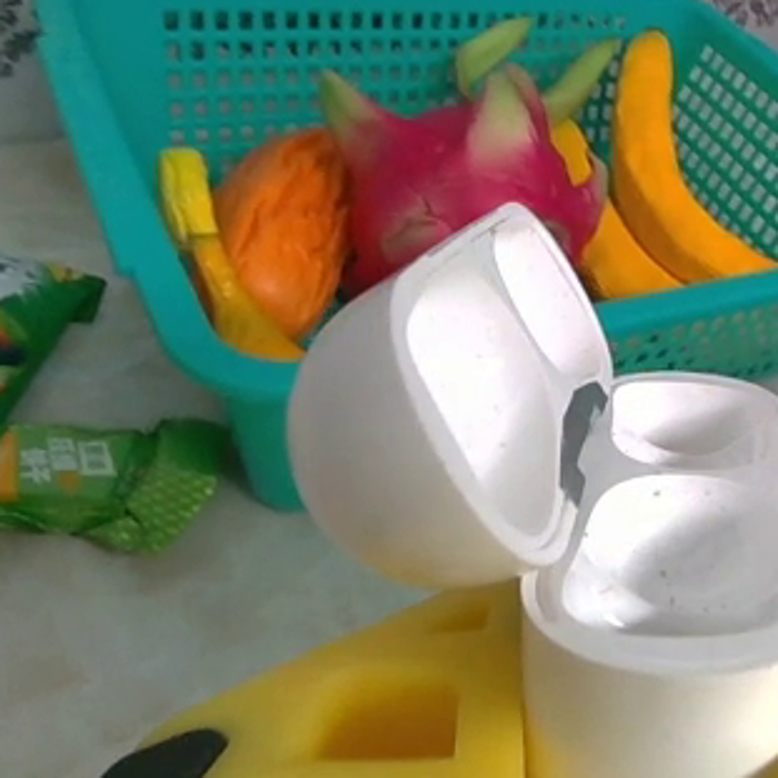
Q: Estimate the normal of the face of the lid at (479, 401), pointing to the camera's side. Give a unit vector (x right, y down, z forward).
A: (0.79, -0.44, -0.42)
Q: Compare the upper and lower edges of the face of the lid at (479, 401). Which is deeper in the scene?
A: Upper.
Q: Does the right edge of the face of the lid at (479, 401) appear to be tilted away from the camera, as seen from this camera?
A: Yes.
